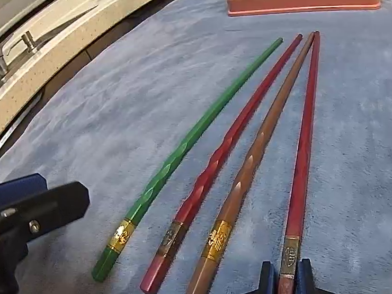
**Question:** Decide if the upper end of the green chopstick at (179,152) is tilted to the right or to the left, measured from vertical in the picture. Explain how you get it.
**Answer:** Ends: upper (282,38); lower (95,279)
Result: Right.

